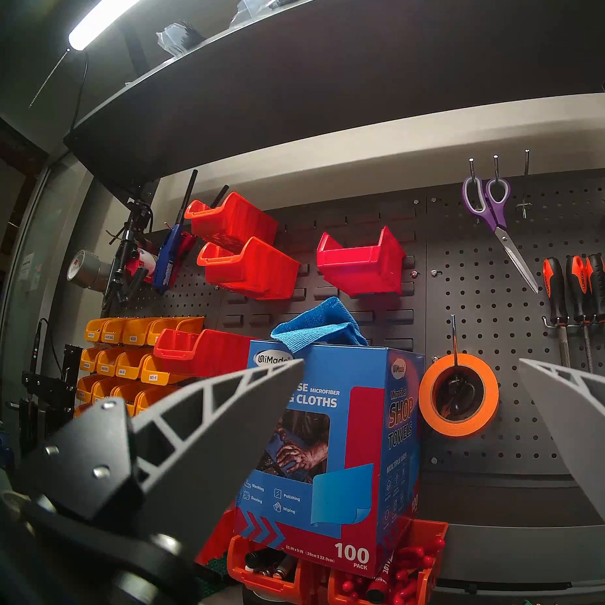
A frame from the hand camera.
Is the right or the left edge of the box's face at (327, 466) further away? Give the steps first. Normal (right, down, forward): x=-0.53, y=-0.20, z=-0.82
Result: Left.
